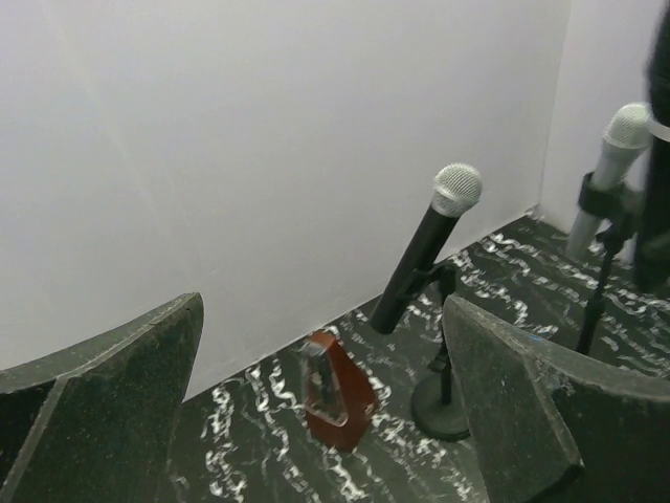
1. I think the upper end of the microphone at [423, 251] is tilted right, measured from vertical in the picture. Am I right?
yep
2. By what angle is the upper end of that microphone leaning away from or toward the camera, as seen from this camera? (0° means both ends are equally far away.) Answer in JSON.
{"direction": "toward", "degrees": 29}
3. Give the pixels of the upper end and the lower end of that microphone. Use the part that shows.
[470, 165] and [378, 332]
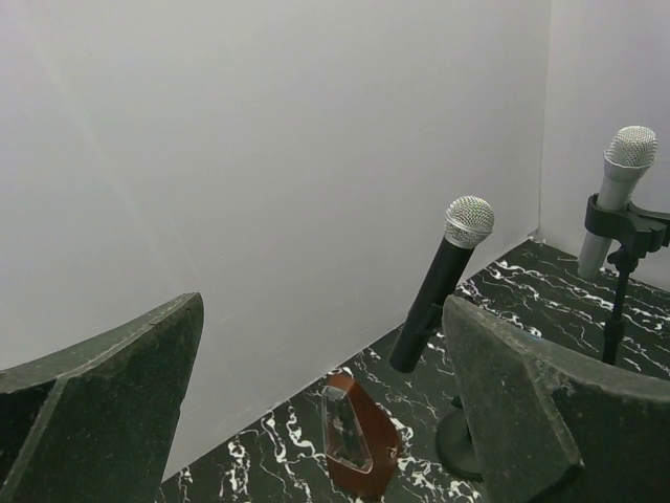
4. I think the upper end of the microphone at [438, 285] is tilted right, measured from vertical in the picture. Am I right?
yep
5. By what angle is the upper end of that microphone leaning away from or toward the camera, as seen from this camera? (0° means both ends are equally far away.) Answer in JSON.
{"direction": "toward", "degrees": 28}
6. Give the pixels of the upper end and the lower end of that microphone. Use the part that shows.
[479, 198] and [397, 370]
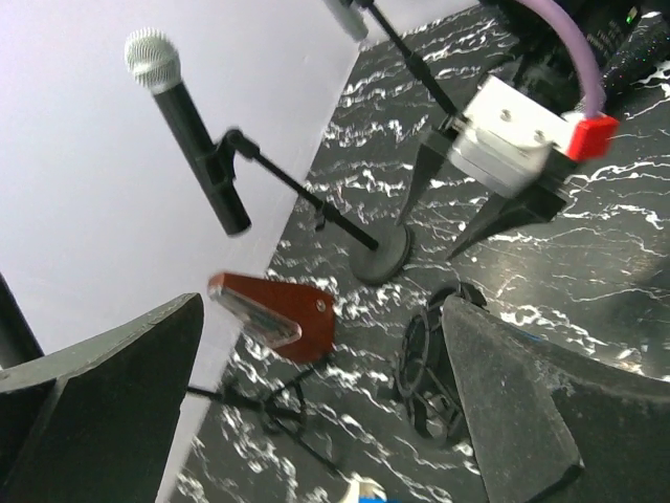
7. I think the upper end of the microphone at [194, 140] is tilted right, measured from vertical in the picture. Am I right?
nope
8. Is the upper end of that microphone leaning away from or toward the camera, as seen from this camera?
toward
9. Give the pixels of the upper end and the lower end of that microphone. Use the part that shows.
[136, 31] and [244, 231]
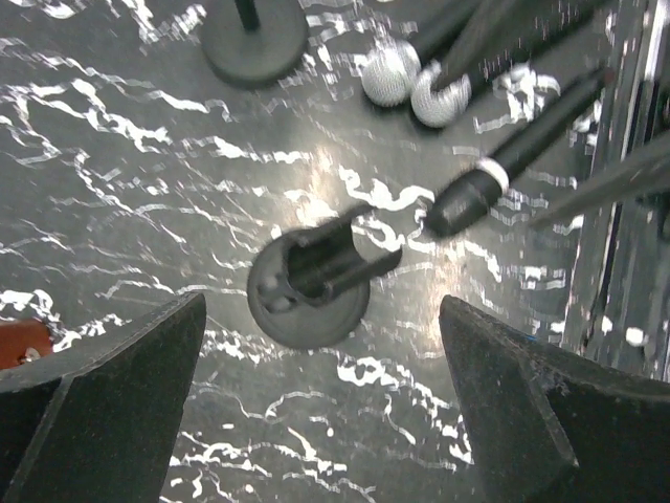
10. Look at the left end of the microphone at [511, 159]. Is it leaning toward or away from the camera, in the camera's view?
toward
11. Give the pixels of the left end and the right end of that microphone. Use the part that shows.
[430, 231] and [611, 69]
